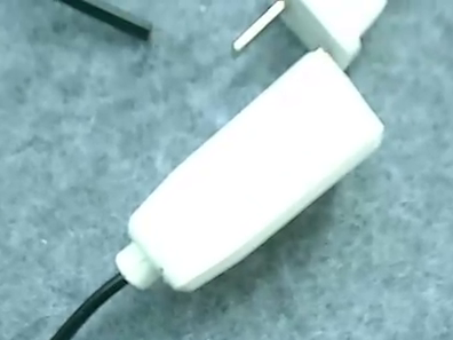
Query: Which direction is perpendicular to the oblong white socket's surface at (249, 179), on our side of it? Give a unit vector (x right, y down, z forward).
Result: (-0.08, -0.14, -0.99)
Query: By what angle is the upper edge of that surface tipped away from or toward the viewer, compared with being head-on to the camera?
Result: Away from the viewer by 7 degrees
